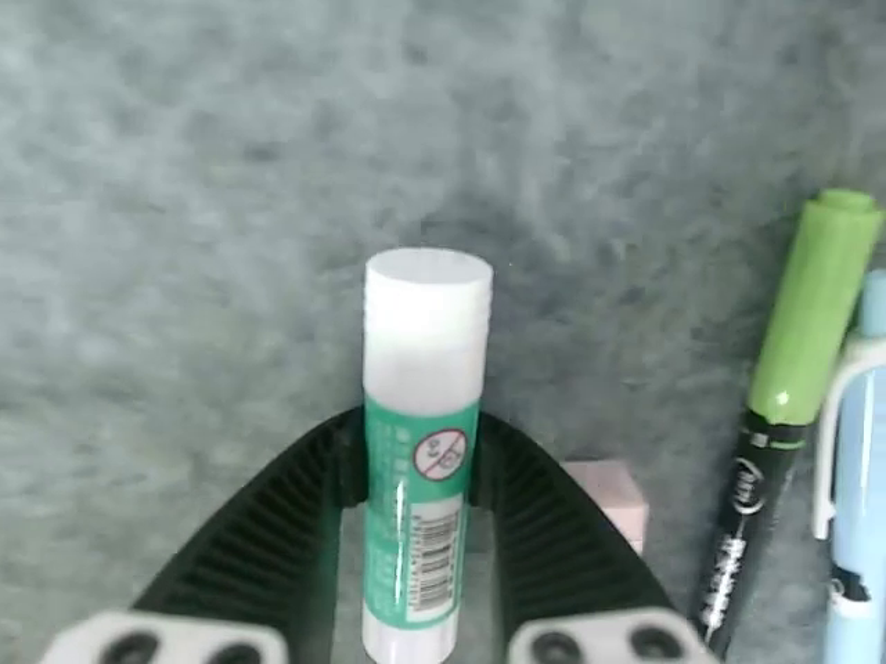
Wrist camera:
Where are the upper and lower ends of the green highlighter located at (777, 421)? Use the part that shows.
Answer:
(850, 190) and (705, 650)
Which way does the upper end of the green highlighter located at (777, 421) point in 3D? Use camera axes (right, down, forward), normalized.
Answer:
(0.07, -0.92, -0.38)
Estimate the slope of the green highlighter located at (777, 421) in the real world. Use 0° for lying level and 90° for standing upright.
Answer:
3 degrees
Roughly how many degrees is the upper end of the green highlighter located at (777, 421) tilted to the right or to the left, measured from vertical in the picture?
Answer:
Right by 17 degrees
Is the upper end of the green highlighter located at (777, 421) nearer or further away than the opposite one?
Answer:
Nearer
